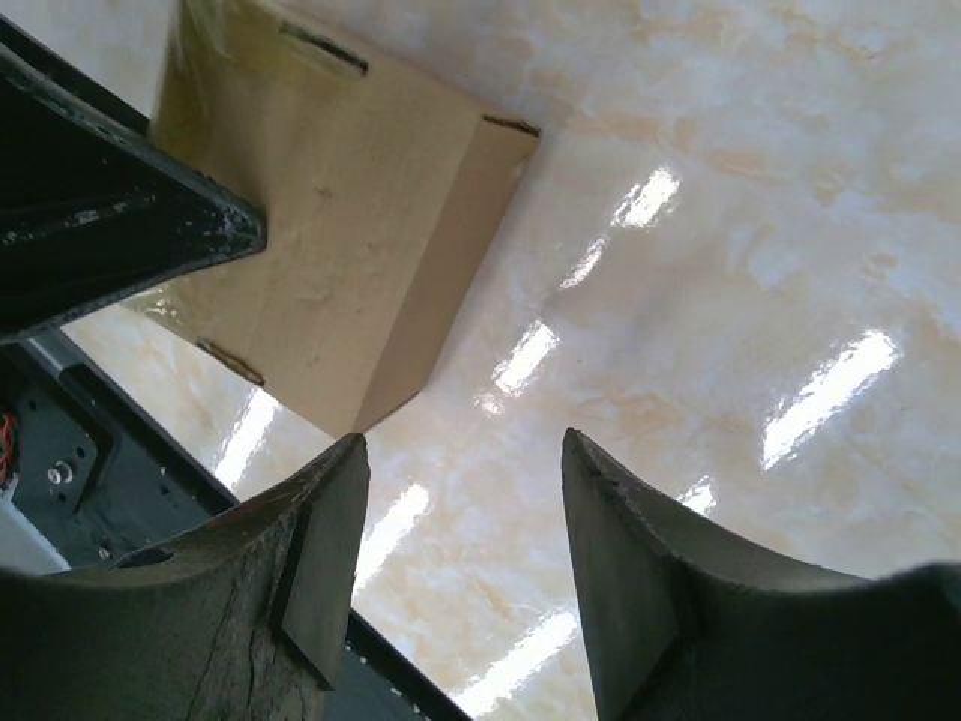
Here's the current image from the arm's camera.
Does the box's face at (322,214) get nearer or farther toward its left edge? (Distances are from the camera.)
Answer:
Farther
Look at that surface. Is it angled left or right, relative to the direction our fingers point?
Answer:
Left
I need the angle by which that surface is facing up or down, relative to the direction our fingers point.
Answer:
33° up
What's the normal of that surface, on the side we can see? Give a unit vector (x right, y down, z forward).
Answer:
[-0.34, 0.26, -0.91]
